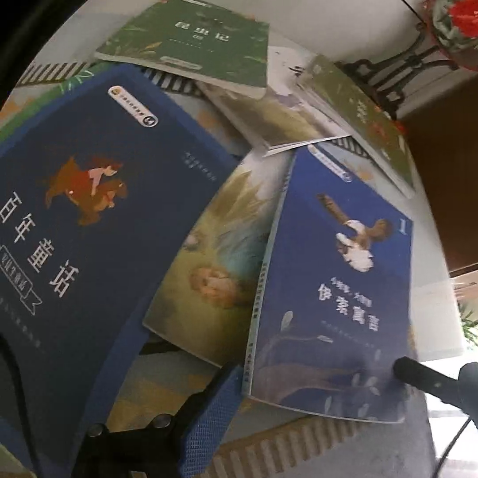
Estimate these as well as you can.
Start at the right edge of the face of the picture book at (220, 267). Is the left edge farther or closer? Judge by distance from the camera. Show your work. Normal (right, down, forward): [0.51, -0.37, -0.78]
Result: Closer
